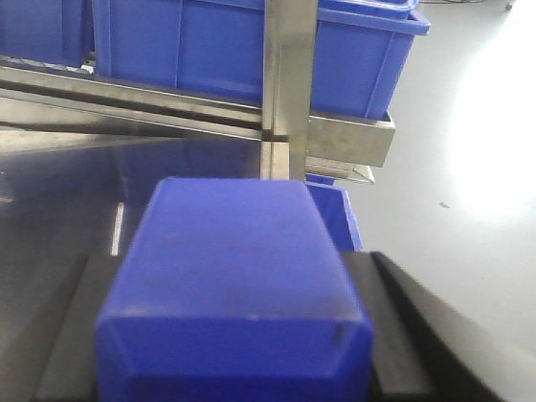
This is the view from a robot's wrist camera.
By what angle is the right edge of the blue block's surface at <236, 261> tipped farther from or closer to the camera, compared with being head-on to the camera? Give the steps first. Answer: Normal (right, down, forward): x=0.01, y=-0.91, z=-0.42
Result: 2 degrees closer to the camera.
